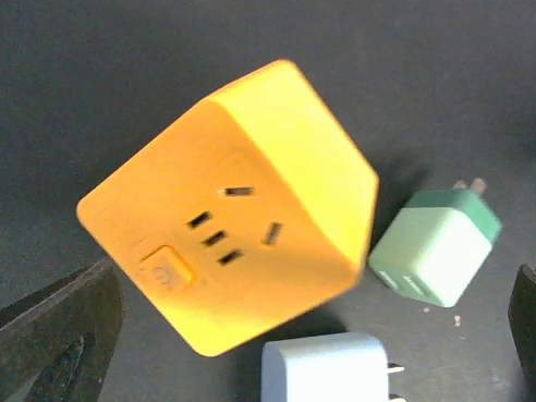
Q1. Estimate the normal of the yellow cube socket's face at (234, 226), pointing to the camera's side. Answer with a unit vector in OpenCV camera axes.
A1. [-0.23, 0.42, -0.88]

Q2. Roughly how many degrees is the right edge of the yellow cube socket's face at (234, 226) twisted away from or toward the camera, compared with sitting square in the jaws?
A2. Toward by 6°

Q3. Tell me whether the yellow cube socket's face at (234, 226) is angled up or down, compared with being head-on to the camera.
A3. Down

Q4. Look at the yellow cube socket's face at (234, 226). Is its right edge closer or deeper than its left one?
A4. Closer

